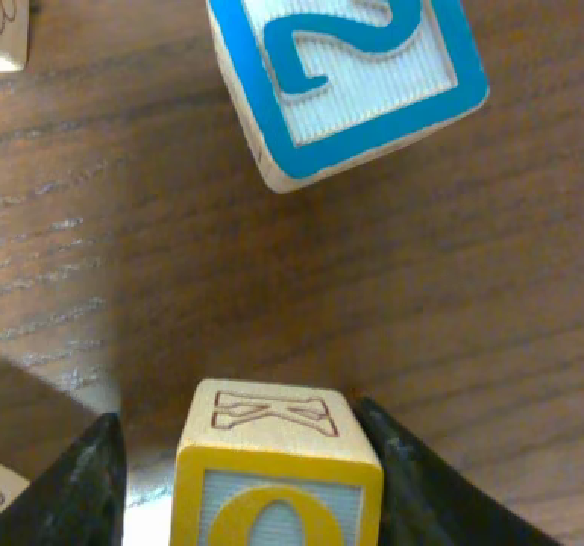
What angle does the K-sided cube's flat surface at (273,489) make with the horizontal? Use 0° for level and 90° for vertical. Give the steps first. Normal (right, down, forward): x=0.13, y=0.07, z=-0.99
Up: x=0.10, y=0.09, z=-0.99
Result: 2 degrees
